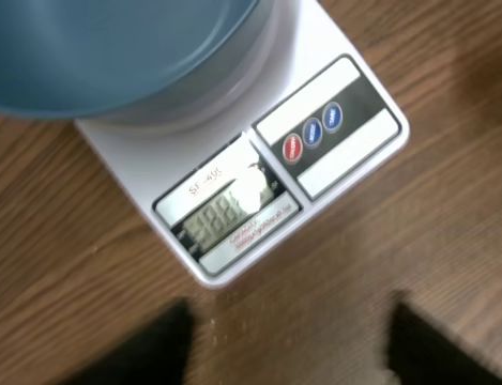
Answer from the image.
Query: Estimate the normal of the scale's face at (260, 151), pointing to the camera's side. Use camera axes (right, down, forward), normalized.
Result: x=-0.10, y=0.06, z=-0.99
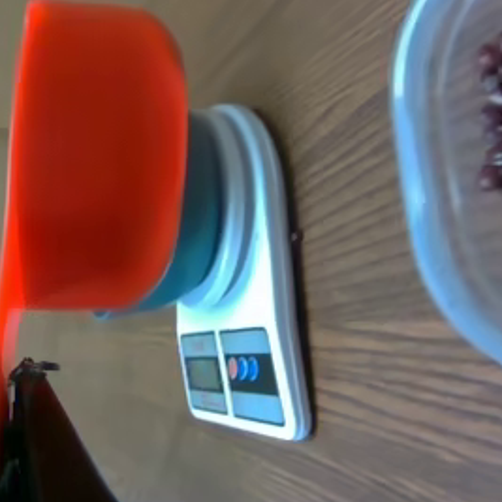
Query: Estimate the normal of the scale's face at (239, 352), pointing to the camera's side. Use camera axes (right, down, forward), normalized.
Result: x=-0.87, y=0.07, z=-0.48
